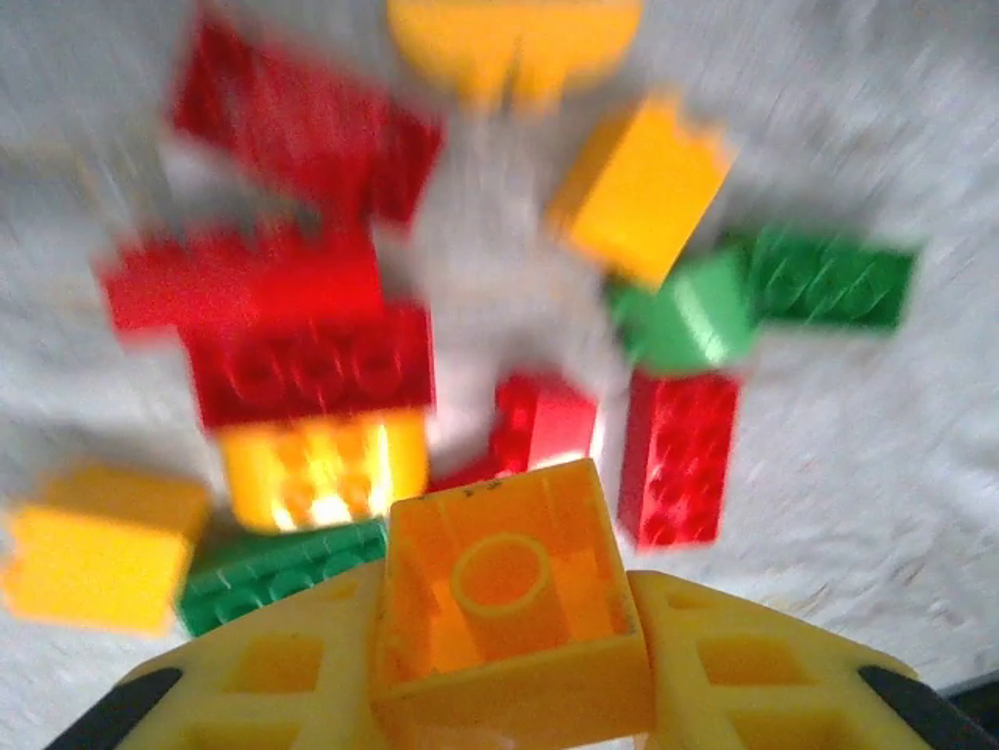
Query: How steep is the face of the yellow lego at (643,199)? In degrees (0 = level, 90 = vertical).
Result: 0 degrees.
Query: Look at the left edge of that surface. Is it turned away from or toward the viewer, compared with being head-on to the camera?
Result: Toward.
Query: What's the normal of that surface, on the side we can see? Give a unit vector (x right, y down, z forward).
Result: [0.22, 0.27, -0.94]
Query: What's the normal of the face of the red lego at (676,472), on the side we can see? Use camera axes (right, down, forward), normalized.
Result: [0.15, 0.28, -0.95]
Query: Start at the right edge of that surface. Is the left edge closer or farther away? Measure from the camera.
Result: Closer.
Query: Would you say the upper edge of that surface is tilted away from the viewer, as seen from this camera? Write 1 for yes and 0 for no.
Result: 0
